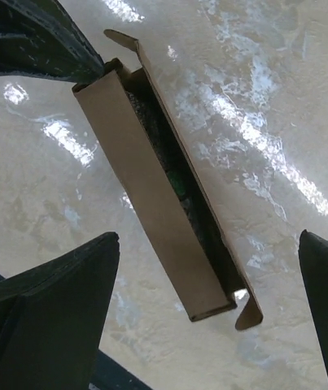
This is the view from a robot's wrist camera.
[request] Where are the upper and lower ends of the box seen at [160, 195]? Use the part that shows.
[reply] [78, 42] and [236, 337]
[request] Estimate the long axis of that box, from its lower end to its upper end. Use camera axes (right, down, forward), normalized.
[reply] [-0.46, -0.88, -0.10]
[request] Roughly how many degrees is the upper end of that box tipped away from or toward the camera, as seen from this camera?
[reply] Toward by 7°.
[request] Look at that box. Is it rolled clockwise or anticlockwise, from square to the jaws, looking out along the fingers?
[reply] Anticlockwise.
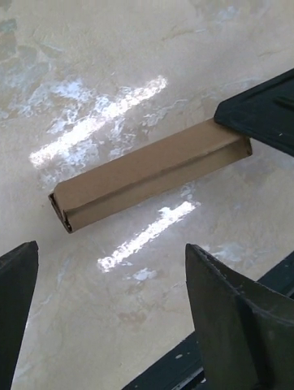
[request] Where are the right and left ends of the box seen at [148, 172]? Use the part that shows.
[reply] [244, 129] and [56, 213]
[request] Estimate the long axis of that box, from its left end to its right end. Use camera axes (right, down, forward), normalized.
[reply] [0.88, -0.41, 0.25]
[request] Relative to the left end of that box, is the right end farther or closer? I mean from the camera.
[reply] Farther.
